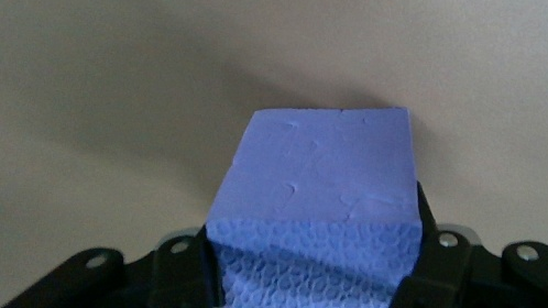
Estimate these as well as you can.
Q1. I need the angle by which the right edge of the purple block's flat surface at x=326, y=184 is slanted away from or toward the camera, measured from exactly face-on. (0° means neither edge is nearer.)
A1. 1° toward the camera

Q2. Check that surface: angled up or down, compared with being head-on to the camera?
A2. Up

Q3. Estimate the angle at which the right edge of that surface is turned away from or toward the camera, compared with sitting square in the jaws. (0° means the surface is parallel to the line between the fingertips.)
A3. 1° away from the camera

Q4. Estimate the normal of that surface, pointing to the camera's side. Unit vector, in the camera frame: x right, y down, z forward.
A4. [-0.07, -0.82, -0.56]

